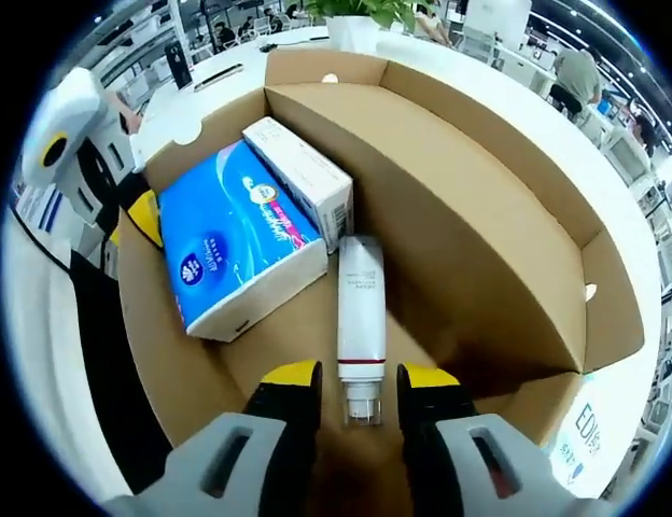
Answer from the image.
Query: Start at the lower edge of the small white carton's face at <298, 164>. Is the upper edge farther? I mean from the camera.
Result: yes
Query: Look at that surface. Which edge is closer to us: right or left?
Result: right
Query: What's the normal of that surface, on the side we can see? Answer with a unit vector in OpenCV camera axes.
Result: [-0.11, -0.39, -0.91]
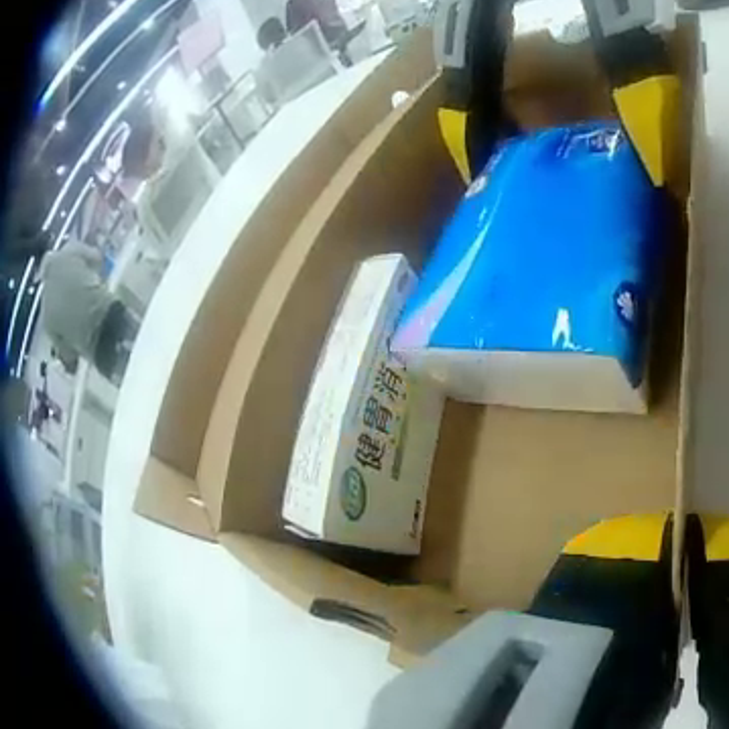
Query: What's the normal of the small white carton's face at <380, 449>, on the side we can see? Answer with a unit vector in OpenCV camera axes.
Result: [0.70, 0.03, -0.72]
